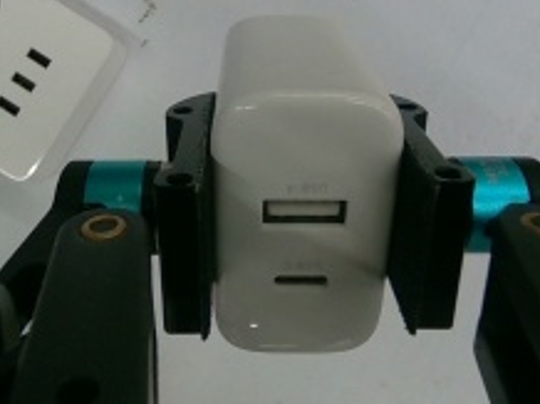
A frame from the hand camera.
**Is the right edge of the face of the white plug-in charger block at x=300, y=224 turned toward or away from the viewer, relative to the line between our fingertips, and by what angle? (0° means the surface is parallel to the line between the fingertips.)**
0 deg

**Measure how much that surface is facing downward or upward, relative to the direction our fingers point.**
0 deg

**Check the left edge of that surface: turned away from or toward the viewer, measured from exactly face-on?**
Toward

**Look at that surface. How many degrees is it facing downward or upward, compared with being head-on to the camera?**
31 deg down

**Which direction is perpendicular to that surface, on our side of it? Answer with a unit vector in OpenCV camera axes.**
(0.07, 0.47, -0.88)

